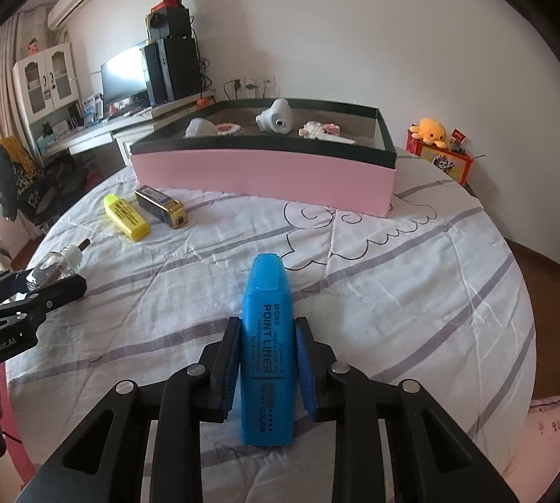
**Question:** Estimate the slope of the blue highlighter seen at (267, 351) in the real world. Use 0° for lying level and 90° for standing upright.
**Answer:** 11°

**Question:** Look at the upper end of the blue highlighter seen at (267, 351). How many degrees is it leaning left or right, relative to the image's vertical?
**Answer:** 0°

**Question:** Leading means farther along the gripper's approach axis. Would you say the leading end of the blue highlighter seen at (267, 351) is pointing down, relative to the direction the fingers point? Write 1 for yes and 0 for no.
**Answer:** 0

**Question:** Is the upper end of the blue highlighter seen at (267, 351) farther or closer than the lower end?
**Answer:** farther

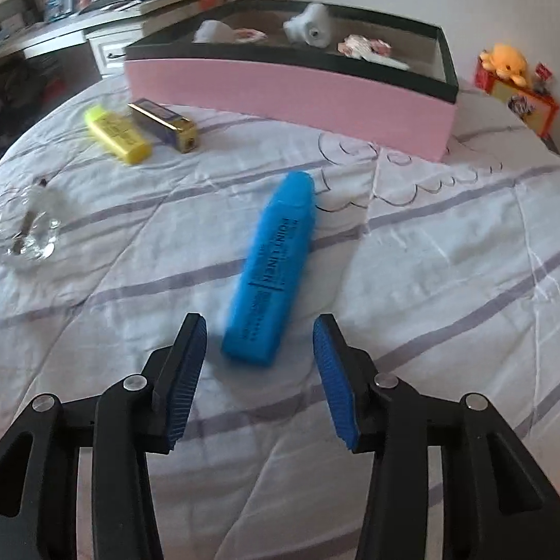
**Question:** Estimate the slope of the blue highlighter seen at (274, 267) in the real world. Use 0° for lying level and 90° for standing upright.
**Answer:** 4°

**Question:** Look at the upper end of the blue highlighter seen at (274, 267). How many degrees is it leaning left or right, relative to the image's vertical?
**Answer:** 17° right

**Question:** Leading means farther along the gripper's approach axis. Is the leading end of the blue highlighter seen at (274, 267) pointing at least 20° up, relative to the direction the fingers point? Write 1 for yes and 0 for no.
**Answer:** 1

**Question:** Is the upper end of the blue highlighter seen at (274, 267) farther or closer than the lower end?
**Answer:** farther

